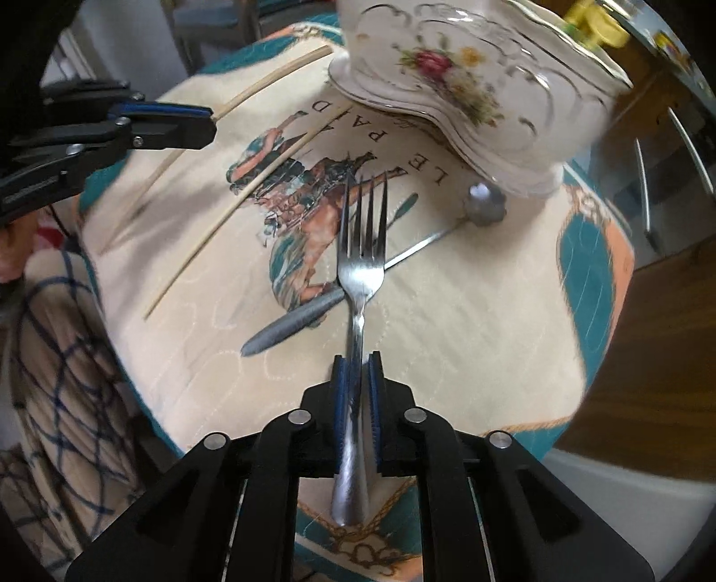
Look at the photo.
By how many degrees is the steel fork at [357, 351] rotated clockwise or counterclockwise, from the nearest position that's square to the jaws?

2 degrees clockwise.

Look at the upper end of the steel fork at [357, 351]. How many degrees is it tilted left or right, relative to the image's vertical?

2 degrees right.

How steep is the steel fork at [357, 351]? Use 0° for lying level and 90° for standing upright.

2 degrees.

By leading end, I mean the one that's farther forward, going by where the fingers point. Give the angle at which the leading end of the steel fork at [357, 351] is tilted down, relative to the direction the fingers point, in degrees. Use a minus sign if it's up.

-61

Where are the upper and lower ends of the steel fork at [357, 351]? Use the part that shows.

[362, 173] and [352, 526]

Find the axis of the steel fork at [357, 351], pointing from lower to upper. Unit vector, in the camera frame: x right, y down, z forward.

(0.03, -0.96, 0.27)

